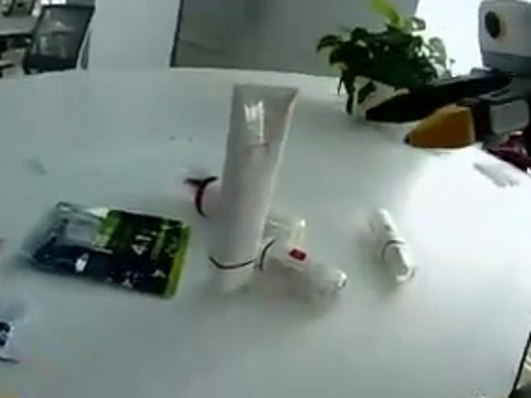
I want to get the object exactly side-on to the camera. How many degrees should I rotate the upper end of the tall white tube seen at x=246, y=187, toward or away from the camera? turn it 27° away from the camera
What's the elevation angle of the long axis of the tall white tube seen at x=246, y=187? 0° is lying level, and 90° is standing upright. 88°
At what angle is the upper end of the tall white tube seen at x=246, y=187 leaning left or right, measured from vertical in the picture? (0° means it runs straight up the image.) 10° right
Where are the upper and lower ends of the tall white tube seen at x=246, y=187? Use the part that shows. x=266, y=83 and x=228, y=292
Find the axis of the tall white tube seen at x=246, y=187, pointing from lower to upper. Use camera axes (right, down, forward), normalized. x=0.18, y=-0.88, z=-0.43
